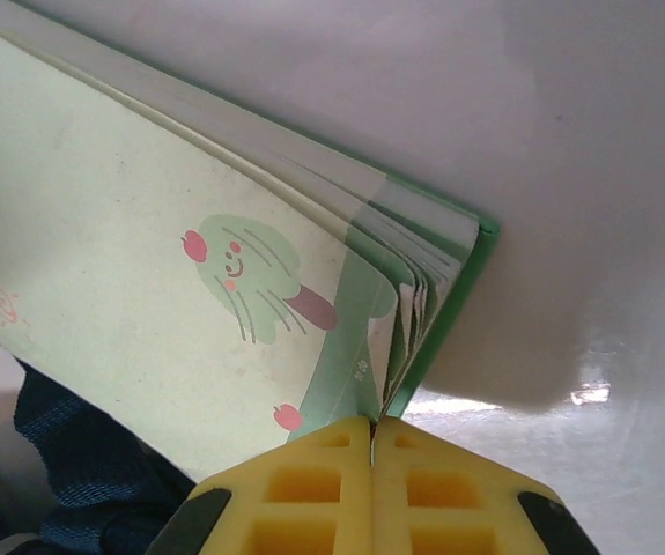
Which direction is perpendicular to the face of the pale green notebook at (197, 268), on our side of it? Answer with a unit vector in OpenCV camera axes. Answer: x=-0.42, y=0.42, z=-0.81
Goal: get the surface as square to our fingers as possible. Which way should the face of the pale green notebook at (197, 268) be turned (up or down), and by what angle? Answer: 0 deg
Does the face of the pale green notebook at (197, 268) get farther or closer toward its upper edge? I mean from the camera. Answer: Closer
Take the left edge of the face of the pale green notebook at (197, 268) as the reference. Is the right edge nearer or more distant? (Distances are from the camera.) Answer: Nearer
